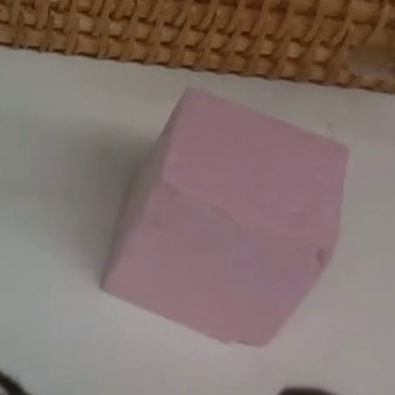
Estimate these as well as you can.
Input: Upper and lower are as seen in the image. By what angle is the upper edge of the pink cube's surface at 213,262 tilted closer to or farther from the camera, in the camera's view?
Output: Closer by 42°
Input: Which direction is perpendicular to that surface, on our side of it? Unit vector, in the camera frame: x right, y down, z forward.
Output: (-0.12, 0.63, -0.77)
